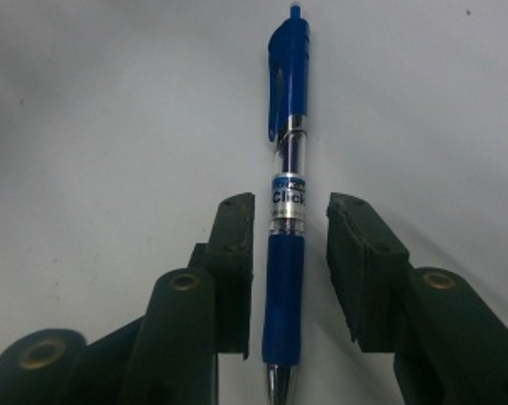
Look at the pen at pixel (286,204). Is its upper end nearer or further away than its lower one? further away
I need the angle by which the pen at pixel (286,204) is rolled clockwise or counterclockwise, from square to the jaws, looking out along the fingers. 3 deg clockwise
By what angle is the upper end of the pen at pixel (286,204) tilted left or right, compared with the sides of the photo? 1 deg right
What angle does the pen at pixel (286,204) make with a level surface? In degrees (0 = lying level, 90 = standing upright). 0 deg
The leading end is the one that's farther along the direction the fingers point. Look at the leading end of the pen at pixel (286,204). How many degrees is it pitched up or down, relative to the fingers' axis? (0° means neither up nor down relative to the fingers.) 56 deg up
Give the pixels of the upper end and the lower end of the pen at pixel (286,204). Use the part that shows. (290,5) and (282,404)
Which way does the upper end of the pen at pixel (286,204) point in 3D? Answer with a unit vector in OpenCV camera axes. [0.05, -0.96, 0.28]
